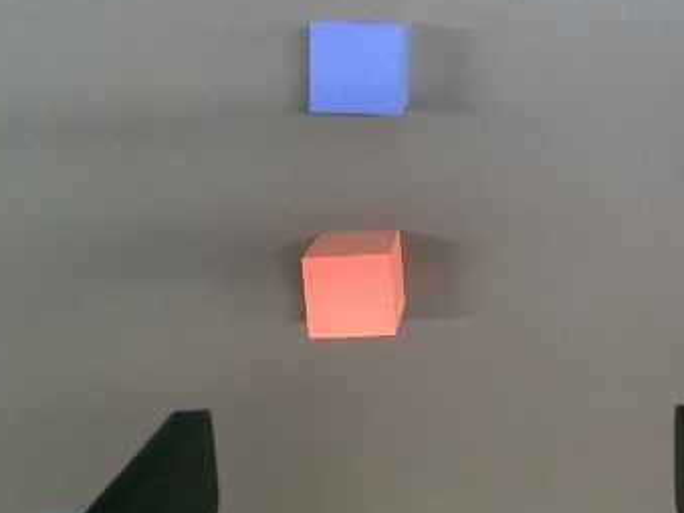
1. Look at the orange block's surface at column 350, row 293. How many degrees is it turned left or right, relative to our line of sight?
9 degrees left
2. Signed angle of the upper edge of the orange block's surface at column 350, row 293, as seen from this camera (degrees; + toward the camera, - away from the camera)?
21
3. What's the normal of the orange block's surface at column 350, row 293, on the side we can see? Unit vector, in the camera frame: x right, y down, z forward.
(-0.15, 0.31, -0.94)
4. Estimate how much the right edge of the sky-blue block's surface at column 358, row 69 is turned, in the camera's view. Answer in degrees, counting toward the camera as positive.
10
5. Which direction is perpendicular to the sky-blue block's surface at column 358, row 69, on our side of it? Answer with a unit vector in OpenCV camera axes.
(-0.19, 0.35, -0.92)
